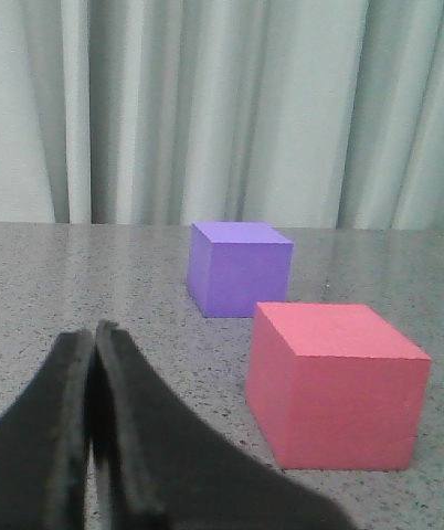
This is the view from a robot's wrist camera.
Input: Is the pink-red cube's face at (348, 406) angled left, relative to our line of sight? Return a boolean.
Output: false
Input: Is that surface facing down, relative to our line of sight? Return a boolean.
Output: true
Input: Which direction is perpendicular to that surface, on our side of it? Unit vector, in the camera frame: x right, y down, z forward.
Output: (0.18, 0.33, -0.93)
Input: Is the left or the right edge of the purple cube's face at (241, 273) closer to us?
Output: left
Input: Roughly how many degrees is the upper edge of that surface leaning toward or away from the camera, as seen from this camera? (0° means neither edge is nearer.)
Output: 21 degrees toward
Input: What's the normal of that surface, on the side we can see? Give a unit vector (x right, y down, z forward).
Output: (0.27, 0.33, -0.90)
